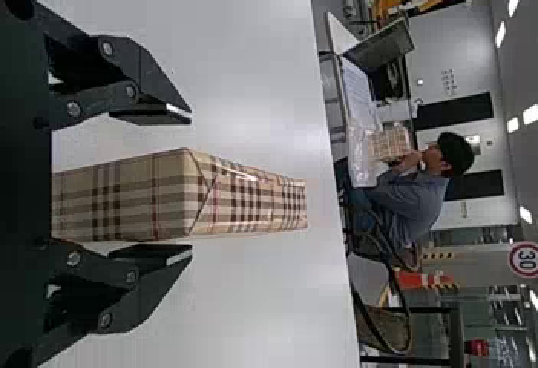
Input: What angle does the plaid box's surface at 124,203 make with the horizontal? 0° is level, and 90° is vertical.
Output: 88 degrees
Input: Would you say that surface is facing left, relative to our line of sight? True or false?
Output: true
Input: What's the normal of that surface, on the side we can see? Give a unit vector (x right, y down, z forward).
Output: (-0.49, 0.00, -0.87)
